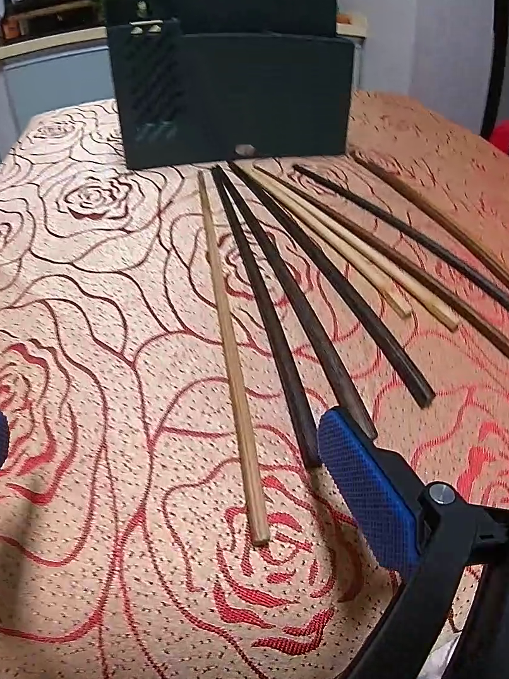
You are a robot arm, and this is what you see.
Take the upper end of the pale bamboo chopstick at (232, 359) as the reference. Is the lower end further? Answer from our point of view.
No.
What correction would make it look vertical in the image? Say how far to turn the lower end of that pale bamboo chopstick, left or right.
Turn it 9° left.
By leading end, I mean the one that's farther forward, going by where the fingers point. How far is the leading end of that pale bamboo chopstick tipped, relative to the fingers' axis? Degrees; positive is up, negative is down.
29
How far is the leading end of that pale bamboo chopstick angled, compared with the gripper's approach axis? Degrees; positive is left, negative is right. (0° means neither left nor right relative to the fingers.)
1
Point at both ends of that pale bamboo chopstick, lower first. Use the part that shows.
(258, 546) and (196, 171)
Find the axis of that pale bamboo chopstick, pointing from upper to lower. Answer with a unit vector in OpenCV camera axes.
[0.18, 0.76, -0.63]
